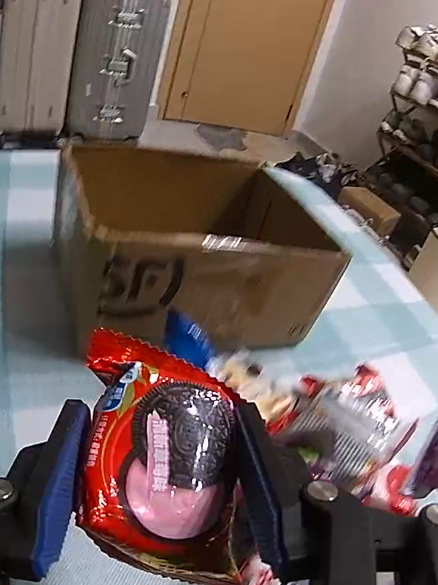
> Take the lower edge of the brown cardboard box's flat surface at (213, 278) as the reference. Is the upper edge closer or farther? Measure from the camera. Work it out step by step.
Normal (right, down, forward): [0.33, 0.66, -0.68]
Result: Closer
